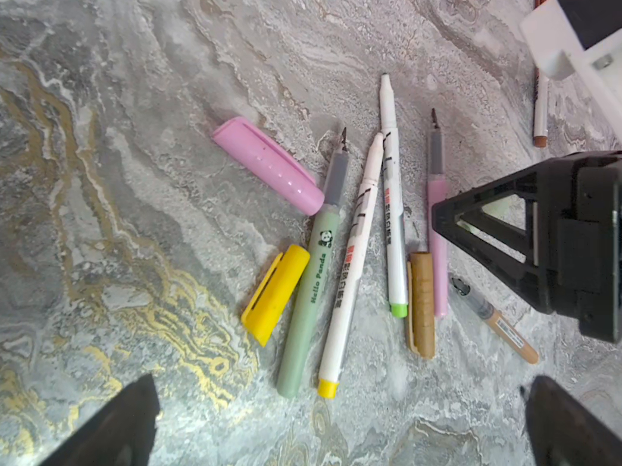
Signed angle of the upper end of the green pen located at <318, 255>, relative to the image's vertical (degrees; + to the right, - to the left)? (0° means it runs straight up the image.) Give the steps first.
Ends: upper <347, 130>; lower <286, 397>
Result: 13
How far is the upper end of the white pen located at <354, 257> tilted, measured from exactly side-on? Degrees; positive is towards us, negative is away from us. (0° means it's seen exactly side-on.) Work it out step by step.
Ends: upper <380, 132>; lower <324, 397>
Axis, lower to upper (right, down, forward): x=0.25, y=-0.96, z=0.12
Result: -6
